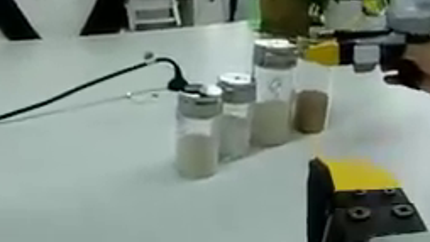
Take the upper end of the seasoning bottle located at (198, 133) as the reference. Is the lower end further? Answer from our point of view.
yes
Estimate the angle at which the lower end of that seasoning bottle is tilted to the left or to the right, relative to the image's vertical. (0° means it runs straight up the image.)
2° to the left
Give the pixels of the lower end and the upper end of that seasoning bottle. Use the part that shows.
(195, 178) and (199, 86)
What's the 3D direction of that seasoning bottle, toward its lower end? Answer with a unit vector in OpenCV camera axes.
[-0.03, 0.91, 0.41]
